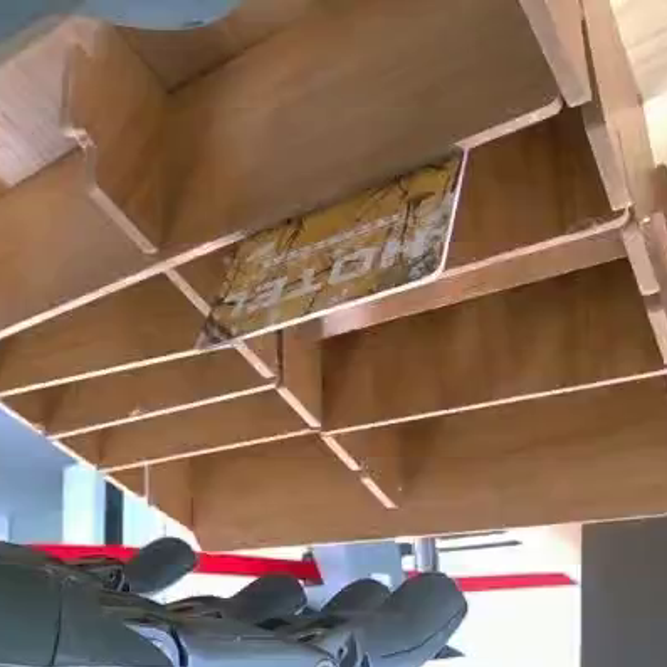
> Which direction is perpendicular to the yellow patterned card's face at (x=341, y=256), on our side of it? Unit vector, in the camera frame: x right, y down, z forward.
(-0.49, -0.70, -0.52)
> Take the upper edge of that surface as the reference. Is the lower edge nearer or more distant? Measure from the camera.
Nearer
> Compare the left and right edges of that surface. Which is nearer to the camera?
Right
